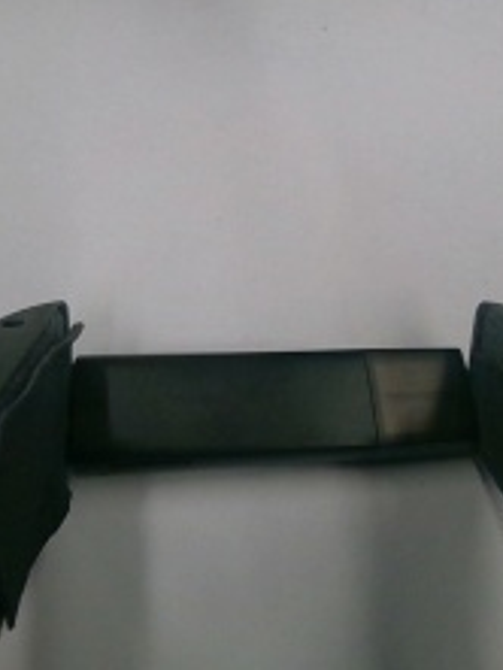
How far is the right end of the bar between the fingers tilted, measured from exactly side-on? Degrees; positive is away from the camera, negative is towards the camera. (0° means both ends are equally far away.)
7
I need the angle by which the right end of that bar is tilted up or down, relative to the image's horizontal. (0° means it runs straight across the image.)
1° up
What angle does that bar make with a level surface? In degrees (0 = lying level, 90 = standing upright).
2°
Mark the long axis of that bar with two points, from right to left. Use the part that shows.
(471, 404) and (68, 411)
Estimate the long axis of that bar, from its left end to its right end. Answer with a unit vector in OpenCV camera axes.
[1.00, -0.01, 0.09]
